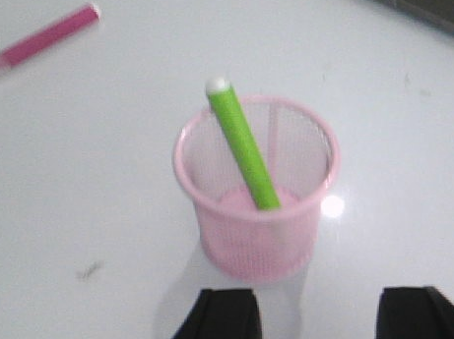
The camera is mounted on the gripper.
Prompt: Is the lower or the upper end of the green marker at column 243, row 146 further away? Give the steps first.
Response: Ends: lower column 271, row 210; upper column 213, row 79
Axis, upper to lower (right, down, forward): (0.38, 0.82, 0.42)
Result: Lower

